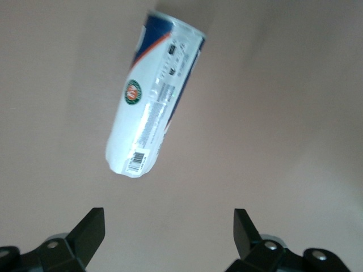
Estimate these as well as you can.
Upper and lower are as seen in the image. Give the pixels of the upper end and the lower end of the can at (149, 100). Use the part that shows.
(179, 19) and (121, 175)
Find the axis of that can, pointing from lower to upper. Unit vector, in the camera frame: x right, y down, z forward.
(0.39, -0.84, -0.37)
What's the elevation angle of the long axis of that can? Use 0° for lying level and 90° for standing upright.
2°
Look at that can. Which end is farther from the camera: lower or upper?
lower
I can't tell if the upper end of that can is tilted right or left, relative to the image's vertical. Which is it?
right
